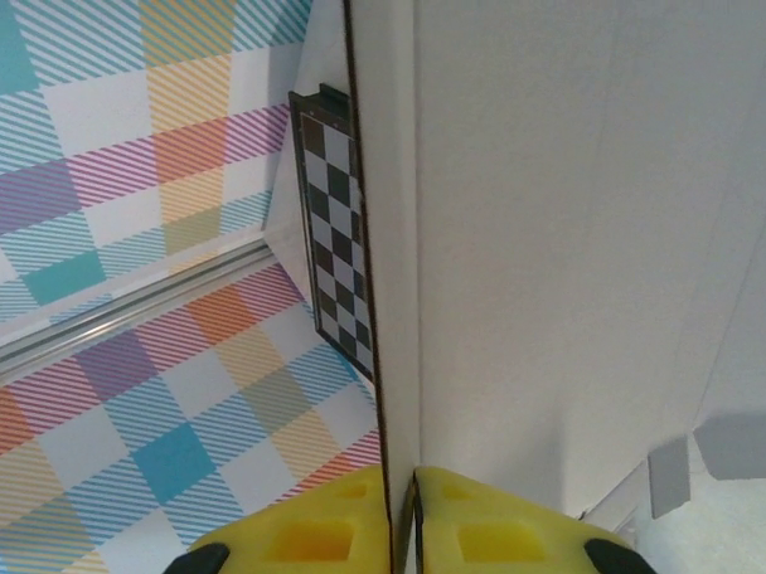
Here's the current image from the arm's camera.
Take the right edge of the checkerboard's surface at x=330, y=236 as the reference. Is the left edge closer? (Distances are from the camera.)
No.

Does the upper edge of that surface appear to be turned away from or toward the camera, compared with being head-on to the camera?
Toward the camera.

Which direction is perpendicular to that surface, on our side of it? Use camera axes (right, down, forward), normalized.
(-0.75, 0.42, -0.51)

